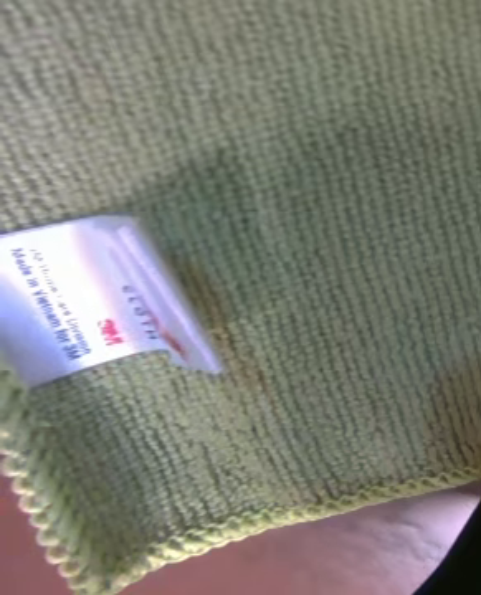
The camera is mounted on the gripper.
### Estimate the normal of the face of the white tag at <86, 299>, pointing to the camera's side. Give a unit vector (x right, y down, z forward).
x=-0.32, y=0.24, z=-0.92

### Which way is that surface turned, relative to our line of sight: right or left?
Left.

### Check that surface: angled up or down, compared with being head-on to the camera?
Down.

